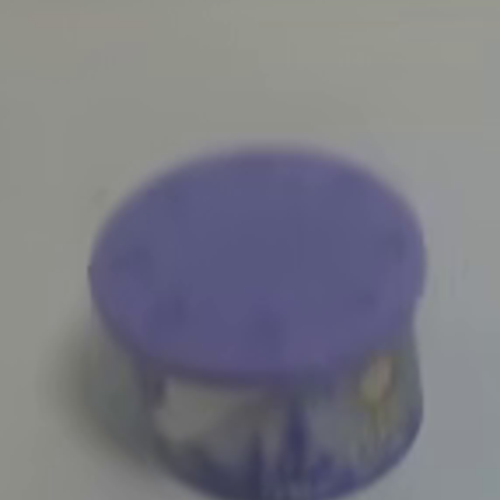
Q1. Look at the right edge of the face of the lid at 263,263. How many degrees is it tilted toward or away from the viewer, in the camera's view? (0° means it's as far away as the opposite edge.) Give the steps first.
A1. Normal (right, down, forward): x=-0.09, y=-0.74, z=-0.67
Result: 7° toward the viewer

